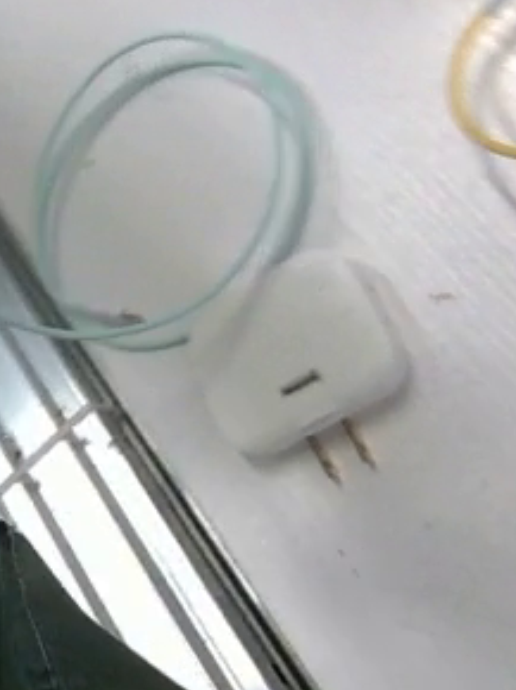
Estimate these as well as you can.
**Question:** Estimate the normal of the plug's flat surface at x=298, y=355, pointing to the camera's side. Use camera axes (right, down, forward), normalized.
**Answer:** [-0.43, -0.17, -0.89]

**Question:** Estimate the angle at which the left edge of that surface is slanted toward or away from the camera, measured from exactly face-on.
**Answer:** 24 deg away from the camera.

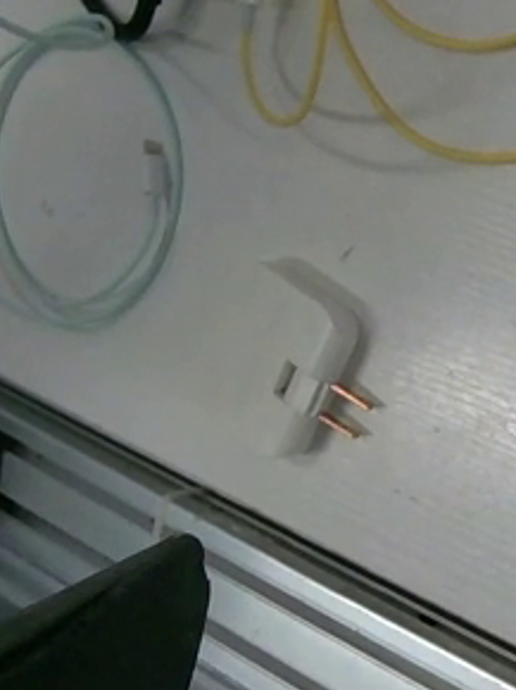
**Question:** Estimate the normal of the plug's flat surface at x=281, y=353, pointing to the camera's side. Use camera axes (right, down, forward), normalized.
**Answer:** [-0.65, 0.03, -0.76]

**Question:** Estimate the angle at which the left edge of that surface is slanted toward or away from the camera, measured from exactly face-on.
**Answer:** 39 deg away from the camera.

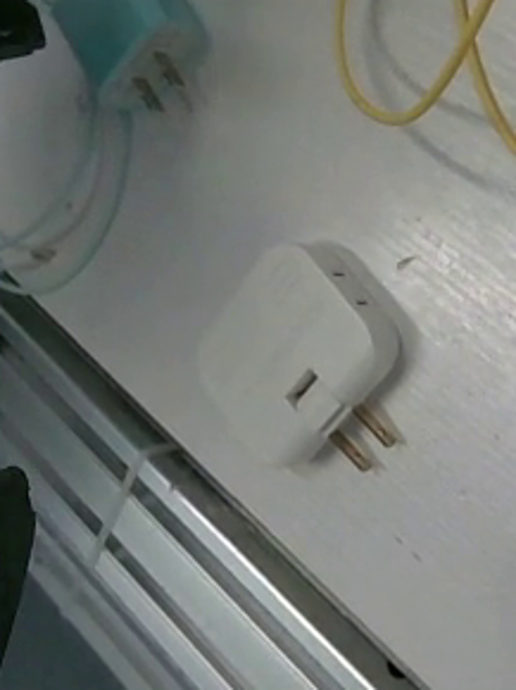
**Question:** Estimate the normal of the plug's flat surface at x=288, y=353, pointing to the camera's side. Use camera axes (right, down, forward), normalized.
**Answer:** [-0.64, 0.06, -0.77]

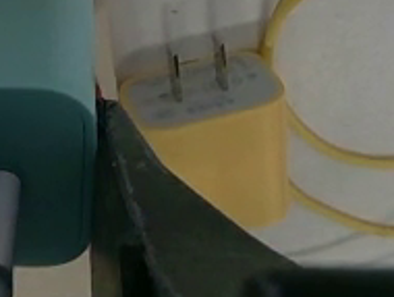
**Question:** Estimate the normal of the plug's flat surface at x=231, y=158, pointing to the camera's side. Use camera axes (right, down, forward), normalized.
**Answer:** [0.34, 0.56, -0.76]

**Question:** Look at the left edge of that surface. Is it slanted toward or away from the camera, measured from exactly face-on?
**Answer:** Toward the camera.

